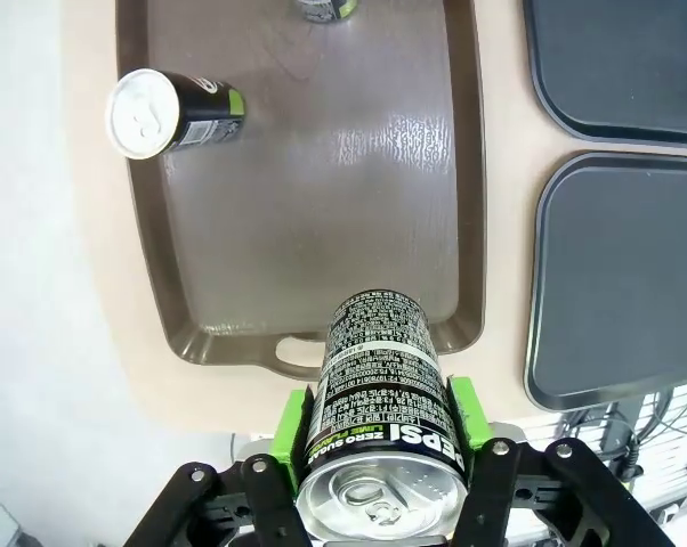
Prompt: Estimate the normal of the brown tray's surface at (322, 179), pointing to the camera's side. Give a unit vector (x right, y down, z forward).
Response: [-0.07, 0.34, -0.94]

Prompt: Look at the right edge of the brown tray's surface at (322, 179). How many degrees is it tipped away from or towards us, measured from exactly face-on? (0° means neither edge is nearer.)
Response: 7° towards us.

